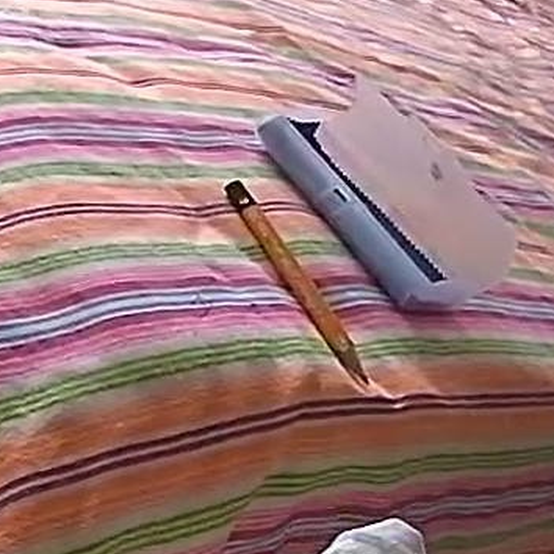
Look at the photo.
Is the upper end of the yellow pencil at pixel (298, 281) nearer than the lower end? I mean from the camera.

no

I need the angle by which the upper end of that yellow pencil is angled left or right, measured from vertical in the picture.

left by 35 degrees

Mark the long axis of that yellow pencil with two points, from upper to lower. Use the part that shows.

(227, 183) and (366, 381)

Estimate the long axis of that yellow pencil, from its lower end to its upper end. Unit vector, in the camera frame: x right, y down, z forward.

[-0.47, -0.70, 0.55]

